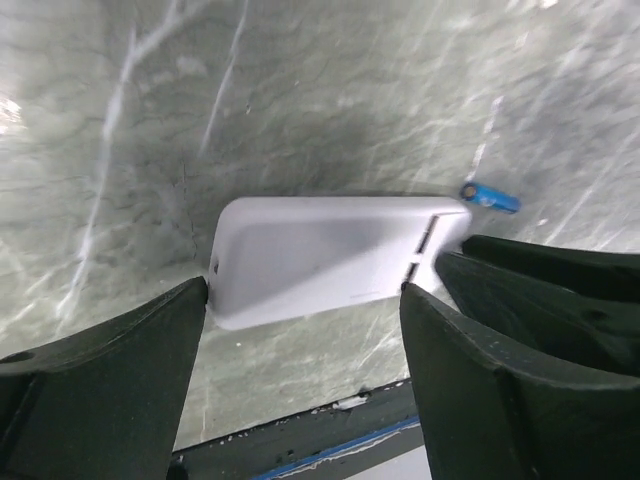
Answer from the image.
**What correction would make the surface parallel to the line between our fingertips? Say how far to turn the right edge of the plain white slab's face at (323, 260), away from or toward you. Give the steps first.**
Normal (right, down, forward): x=0.51, y=0.46, z=-0.73
Line between the fingertips: x=1.00, y=0.01, z=0.00
Result: Turn it 31 degrees toward me

